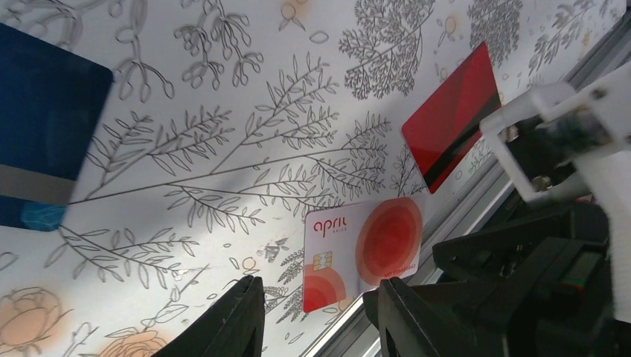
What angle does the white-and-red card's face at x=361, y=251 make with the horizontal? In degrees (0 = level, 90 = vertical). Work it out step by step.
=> Normal (right, down, forward): [0.54, 0.22, -0.81]
Up: [0.54, 0.21, -0.82]
Result: 1 degree.
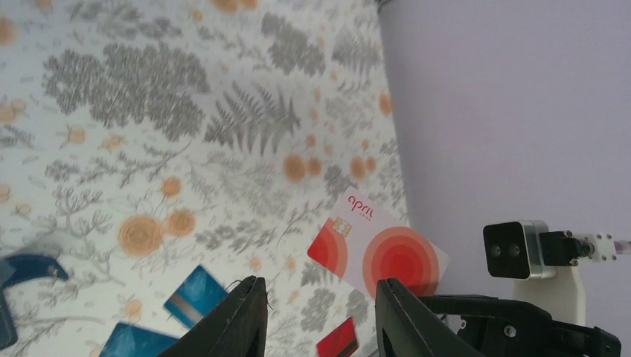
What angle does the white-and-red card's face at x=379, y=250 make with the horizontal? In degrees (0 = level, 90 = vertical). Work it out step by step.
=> Normal (right, down, forward): [0.20, -0.23, -0.95]
Up: [0.70, -0.12, -0.70]
Result: 33 degrees.
